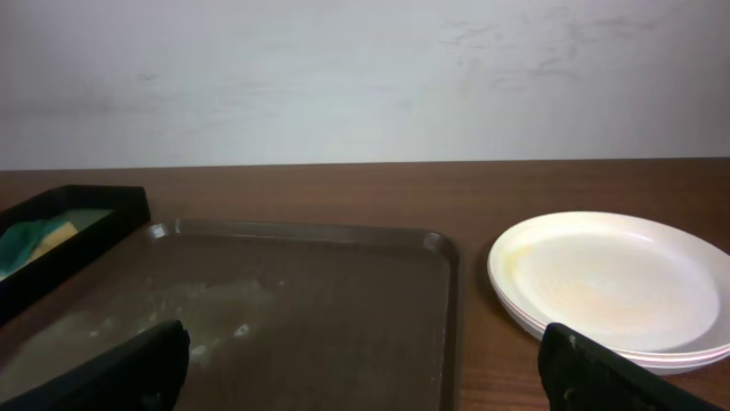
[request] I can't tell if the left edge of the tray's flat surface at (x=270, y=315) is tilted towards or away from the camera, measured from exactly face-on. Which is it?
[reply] Away
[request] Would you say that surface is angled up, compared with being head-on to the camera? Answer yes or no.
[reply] Yes
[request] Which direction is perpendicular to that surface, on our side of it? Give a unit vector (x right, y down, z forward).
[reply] [-0.10, -0.87, -0.48]
